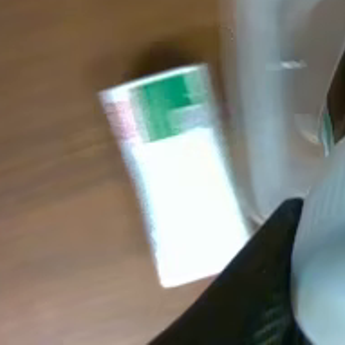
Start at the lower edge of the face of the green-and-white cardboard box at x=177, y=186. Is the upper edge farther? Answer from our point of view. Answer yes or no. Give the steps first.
Normal (right, down, forward): x=-0.25, y=0.27, z=-0.93
Result: No.
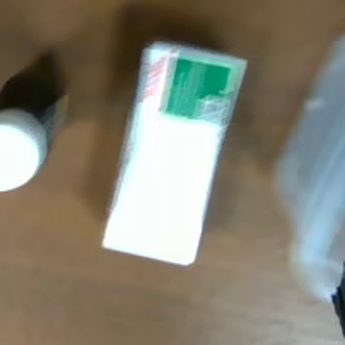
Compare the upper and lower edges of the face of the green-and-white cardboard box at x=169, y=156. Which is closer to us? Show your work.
Normal (right, down, forward): x=0.07, y=0.35, z=-0.93
Result: Upper.
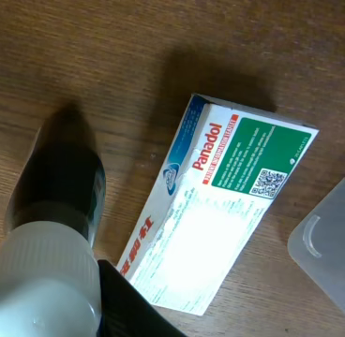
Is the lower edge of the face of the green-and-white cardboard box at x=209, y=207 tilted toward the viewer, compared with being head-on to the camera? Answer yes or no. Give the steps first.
Normal (right, down, forward): x=0.27, y=0.41, z=-0.87
Result: No.
